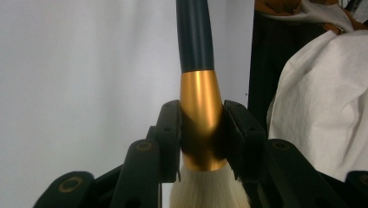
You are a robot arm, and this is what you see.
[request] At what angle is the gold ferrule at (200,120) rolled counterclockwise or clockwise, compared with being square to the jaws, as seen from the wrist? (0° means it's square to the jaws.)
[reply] counterclockwise by 4 degrees
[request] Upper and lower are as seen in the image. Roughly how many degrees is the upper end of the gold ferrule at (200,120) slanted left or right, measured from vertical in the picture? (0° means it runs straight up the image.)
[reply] left by 4 degrees
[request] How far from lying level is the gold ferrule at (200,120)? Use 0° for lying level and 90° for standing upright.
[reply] 8 degrees
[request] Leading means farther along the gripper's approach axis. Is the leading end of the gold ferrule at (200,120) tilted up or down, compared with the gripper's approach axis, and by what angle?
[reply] up by 73 degrees
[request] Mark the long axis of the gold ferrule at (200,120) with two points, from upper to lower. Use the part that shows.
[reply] (197,71) and (203,171)
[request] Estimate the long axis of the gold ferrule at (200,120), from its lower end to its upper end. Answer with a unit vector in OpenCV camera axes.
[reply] [-0.07, -1.00, 0.00]
